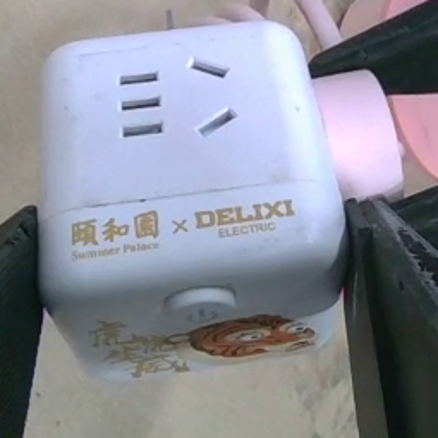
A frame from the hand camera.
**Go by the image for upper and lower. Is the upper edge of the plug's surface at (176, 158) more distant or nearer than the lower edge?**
more distant

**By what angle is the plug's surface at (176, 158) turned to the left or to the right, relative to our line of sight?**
to the left by 4 degrees

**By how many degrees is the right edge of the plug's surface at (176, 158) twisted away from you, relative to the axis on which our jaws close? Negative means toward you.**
0

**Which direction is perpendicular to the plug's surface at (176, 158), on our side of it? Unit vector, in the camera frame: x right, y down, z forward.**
[-0.01, -0.37, -0.93]

